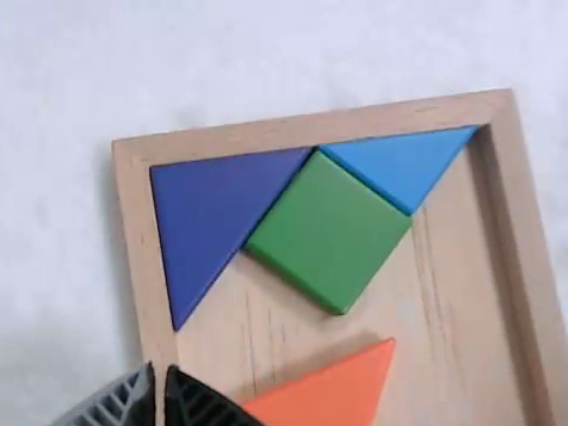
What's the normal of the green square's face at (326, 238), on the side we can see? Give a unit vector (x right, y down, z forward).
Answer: (0.22, -0.22, -0.95)
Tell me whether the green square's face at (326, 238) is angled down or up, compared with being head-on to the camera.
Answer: up
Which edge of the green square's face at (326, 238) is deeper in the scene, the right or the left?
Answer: the right edge
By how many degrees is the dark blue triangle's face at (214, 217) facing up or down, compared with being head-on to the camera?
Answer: 12° up
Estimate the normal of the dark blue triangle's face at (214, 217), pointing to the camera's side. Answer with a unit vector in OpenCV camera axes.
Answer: (0.20, -0.22, -0.95)
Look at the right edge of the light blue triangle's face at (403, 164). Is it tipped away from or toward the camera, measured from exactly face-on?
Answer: away from the camera
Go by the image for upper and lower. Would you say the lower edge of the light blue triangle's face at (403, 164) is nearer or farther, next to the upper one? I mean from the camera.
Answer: nearer
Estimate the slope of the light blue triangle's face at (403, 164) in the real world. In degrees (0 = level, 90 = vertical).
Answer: 2°
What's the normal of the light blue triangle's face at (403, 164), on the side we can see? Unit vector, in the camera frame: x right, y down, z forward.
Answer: (0.23, -0.25, -0.94)
